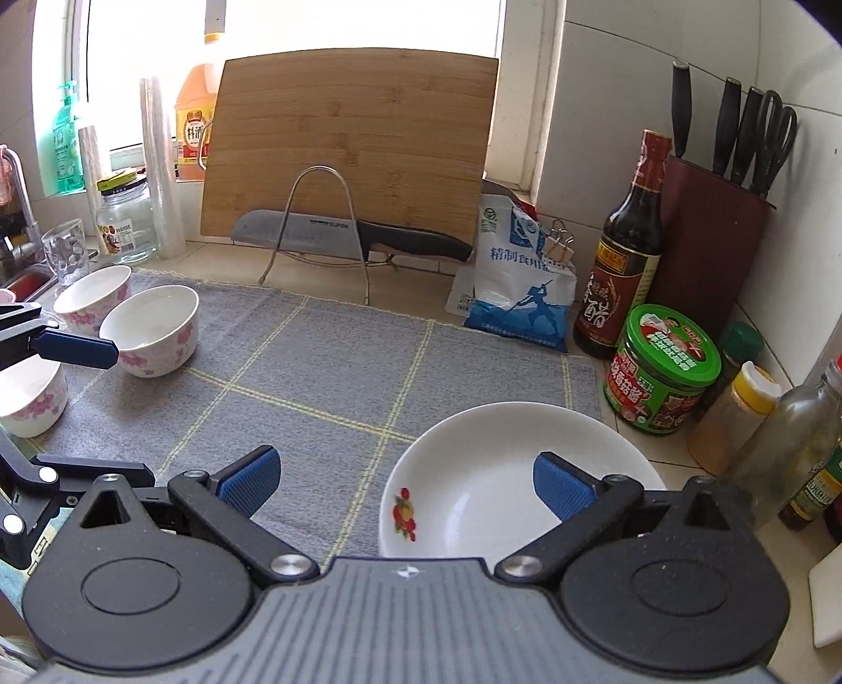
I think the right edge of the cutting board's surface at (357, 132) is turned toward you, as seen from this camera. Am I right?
yes
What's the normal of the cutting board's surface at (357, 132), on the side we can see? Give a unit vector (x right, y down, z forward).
(-0.12, 0.29, -0.95)
